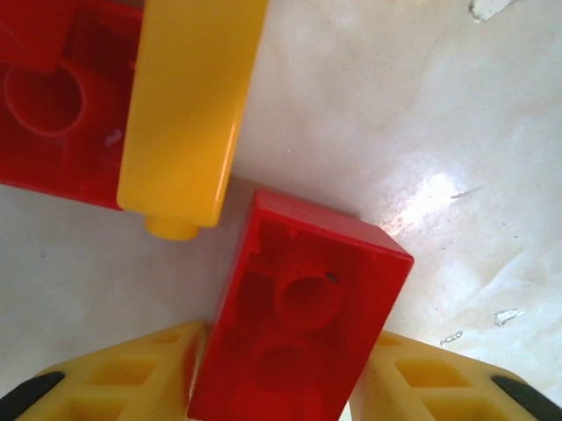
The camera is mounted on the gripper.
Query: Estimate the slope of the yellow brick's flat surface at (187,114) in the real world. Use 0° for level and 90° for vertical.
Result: 1 degree
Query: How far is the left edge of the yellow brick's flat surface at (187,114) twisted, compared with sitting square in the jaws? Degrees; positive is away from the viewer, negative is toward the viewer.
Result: -5
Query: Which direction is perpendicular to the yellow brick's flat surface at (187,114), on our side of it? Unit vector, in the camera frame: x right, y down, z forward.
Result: x=0.09, y=0.27, z=-0.96
